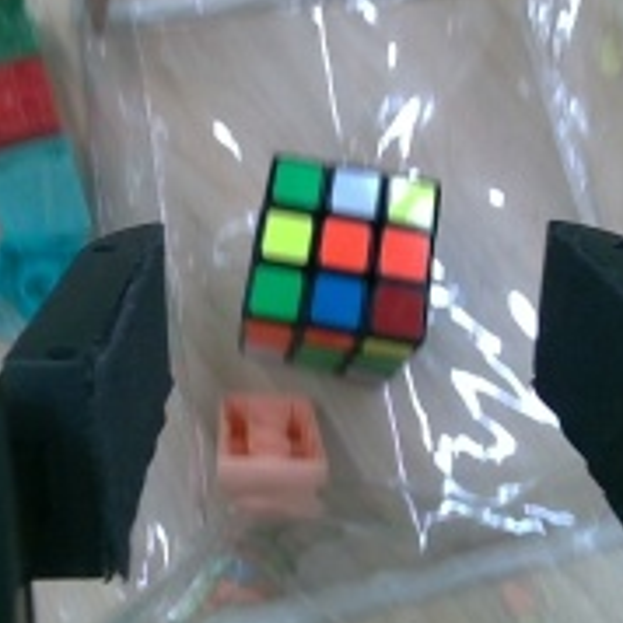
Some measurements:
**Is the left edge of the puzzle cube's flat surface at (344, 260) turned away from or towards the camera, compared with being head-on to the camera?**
Towards

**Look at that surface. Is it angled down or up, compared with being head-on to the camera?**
Up

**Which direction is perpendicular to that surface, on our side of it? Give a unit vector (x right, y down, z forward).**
[0.12, -0.26, -0.96]

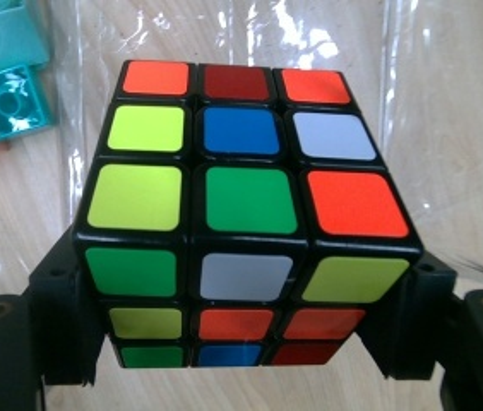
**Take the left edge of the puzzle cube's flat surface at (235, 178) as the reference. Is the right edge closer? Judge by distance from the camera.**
Nope

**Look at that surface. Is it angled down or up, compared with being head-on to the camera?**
Up

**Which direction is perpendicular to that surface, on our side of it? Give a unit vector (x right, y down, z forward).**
[0.13, -0.59, -0.80]

